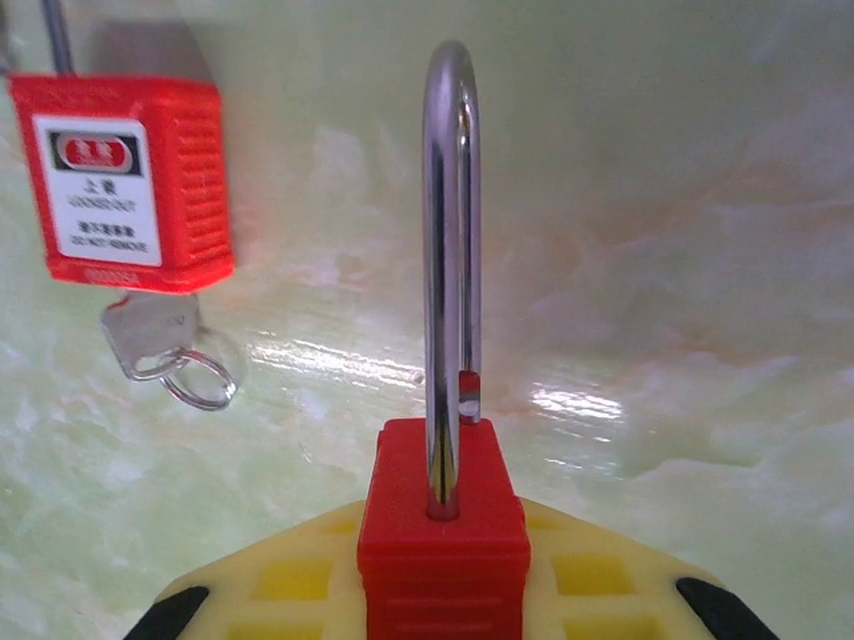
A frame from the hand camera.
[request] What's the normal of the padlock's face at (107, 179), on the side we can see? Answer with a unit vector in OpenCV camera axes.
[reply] x=-0.24, y=0.32, z=-0.92
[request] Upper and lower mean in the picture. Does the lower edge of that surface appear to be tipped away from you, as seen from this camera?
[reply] yep
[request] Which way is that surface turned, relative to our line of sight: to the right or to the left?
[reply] left
